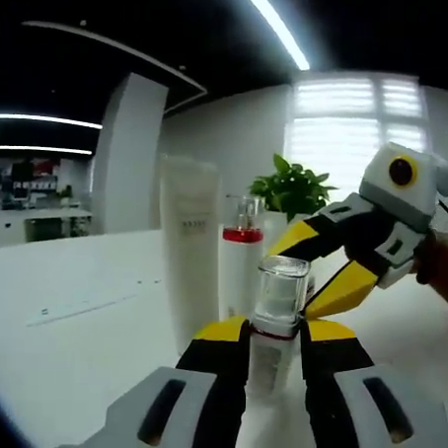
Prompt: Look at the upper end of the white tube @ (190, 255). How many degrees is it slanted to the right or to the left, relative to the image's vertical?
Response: 1 degree left

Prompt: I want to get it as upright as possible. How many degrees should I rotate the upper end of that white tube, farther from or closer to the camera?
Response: Turn it 3 degrees closer to the camera

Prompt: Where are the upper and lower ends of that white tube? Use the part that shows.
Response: (194, 157) and (198, 352)

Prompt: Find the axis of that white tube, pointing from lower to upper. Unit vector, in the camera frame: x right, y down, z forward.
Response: [0.03, -1.00, -0.06]

